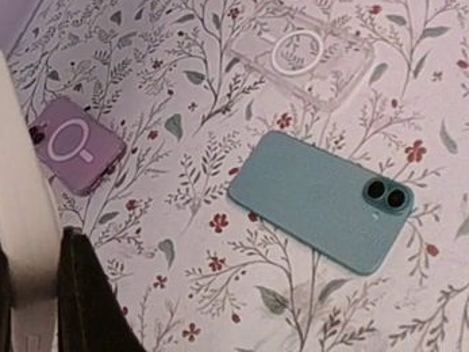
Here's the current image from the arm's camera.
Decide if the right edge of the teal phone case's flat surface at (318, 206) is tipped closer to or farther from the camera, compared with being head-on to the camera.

closer

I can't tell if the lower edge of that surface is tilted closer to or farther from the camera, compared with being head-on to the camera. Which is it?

closer

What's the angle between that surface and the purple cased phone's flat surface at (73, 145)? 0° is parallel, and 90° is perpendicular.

1°

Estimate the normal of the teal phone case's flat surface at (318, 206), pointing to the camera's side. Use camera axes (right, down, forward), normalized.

(-0.33, -0.41, -0.85)

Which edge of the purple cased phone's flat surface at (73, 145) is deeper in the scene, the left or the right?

left

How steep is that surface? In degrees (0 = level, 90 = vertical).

0°

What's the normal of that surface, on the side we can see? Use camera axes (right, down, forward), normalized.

(-0.33, -0.43, -0.84)

